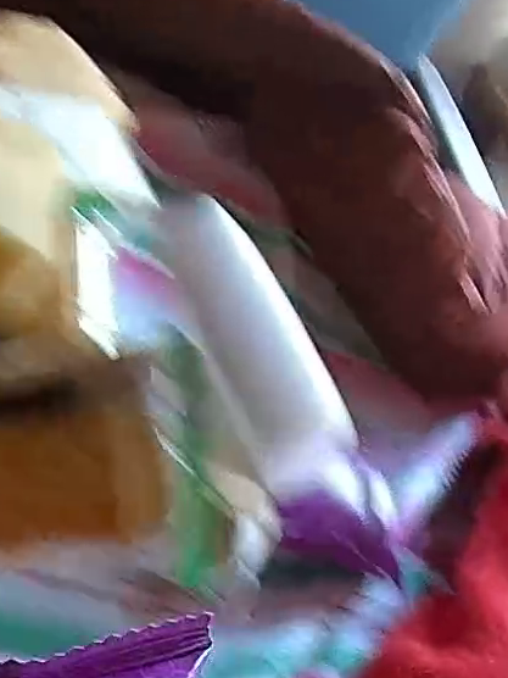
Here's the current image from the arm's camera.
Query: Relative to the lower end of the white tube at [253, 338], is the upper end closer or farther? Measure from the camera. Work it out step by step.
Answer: Ends: upper [176, 198]; lower [321, 482]
Axis, lower to upper (right, down, forward): (-0.44, -0.88, 0.17)
Result: Farther
